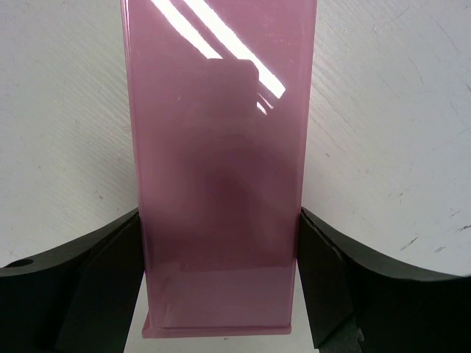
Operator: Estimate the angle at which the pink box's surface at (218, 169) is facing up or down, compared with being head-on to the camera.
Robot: 11° down
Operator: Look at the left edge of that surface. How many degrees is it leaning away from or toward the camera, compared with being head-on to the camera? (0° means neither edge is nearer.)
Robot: 1° toward
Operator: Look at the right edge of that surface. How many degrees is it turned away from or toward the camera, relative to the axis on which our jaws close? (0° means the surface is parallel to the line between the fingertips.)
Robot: 4° away
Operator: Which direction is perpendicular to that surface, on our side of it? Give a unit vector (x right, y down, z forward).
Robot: x=0.07, y=0.21, z=-0.98
